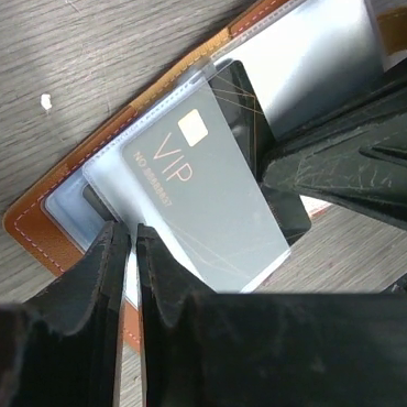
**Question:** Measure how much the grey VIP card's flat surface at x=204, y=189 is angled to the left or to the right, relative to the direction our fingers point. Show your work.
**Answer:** Normal (right, down, forward): x=0.54, y=0.33, z=-0.77
Fingers: x=-0.10, y=-0.80, z=0.59
Result: Right by 28 deg.

